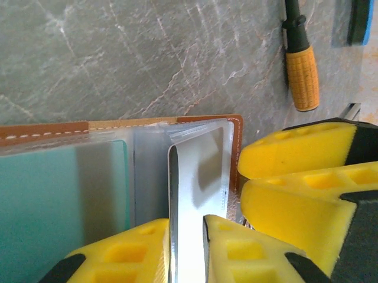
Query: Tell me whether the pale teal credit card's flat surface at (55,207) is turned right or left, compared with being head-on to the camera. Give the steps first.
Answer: Normal (right, down, forward): (0.74, 0.13, -0.66)
Result: right
